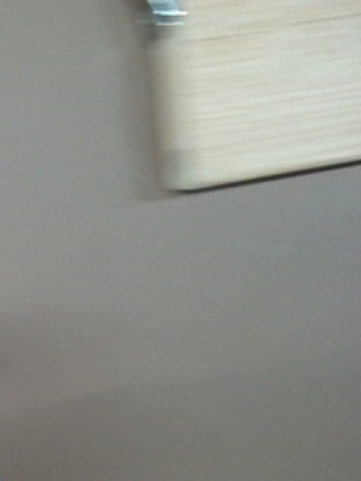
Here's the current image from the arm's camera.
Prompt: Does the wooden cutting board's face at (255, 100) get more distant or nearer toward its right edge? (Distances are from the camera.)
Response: more distant

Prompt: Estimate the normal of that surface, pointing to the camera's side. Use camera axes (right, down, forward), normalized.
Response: (0.51, 0.01, -0.86)

